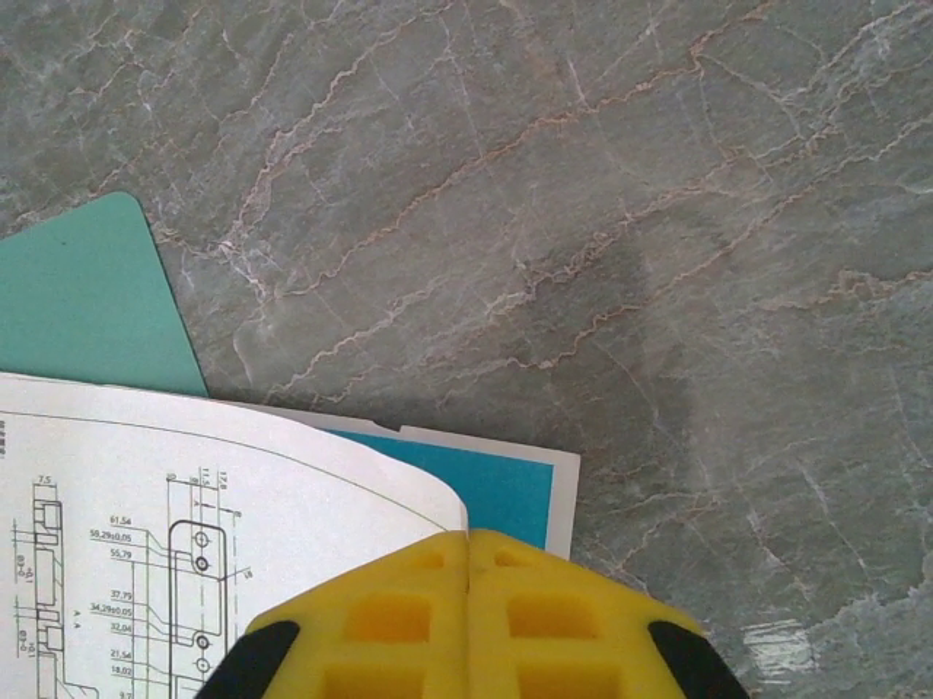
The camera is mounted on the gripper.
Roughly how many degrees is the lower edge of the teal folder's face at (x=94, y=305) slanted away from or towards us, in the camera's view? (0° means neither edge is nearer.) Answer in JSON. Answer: {"direction": "away", "degrees": 3}
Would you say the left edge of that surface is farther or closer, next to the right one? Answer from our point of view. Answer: Farther.
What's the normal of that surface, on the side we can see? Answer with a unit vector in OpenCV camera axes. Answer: [-0.19, 0.10, -0.98]
